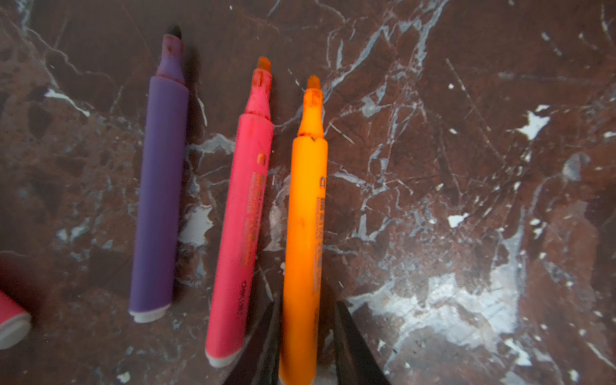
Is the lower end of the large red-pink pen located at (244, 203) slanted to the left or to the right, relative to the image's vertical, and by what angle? 9° to the left
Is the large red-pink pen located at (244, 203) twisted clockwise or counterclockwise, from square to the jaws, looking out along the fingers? clockwise
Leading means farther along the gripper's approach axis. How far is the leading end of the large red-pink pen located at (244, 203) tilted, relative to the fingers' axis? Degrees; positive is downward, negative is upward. -63
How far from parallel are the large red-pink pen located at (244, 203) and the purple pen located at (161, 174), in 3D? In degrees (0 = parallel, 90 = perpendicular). 5°
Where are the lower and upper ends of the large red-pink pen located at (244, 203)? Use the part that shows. (218, 367) and (267, 58)
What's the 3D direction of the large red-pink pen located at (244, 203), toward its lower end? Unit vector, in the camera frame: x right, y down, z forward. (-0.16, 0.99, -0.01)
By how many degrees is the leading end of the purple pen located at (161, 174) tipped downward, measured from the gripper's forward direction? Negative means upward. -63
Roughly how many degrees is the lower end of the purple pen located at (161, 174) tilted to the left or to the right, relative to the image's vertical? 5° to the left
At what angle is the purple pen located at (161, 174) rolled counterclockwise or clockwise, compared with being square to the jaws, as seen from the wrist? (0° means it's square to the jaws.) 5° clockwise
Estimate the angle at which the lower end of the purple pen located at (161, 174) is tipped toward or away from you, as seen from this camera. 2° toward me
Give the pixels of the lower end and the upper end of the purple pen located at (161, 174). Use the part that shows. (149, 321) and (173, 25)
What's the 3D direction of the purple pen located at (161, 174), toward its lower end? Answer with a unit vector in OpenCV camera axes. (-0.08, 1.00, -0.01)
